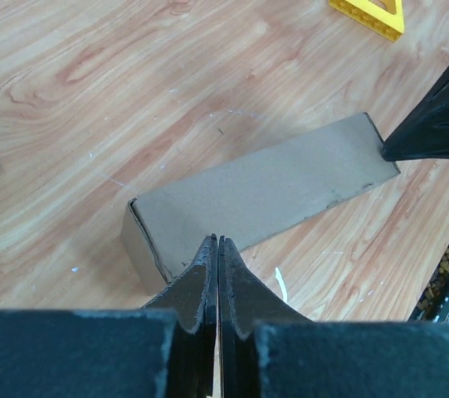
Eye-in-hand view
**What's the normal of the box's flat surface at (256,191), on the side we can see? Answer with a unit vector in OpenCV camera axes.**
[0.28, -0.36, -0.89]

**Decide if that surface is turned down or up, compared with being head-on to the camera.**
Up

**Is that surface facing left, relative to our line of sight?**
No

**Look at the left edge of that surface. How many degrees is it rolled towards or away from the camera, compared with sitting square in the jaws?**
Towards by 15°

